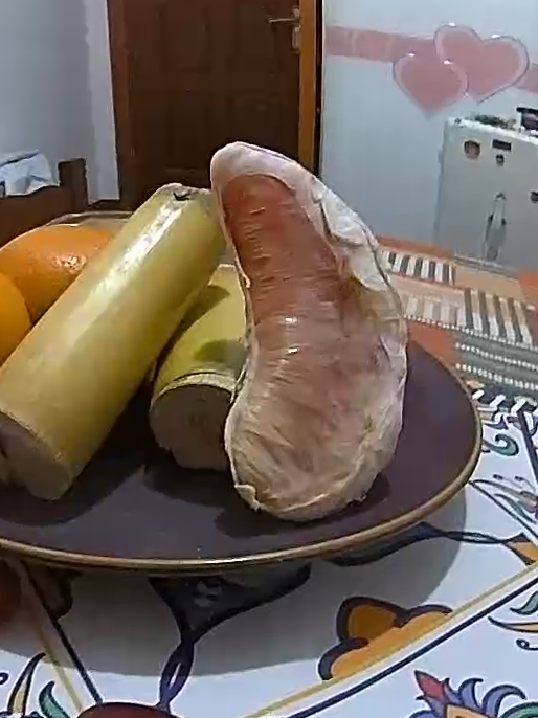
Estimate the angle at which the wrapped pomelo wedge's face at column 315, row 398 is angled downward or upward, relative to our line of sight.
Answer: Up by 12 degrees
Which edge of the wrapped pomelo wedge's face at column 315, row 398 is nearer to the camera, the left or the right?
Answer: Left
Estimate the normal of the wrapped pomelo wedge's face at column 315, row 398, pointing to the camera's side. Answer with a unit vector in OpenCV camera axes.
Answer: [0.20, -0.26, -0.94]
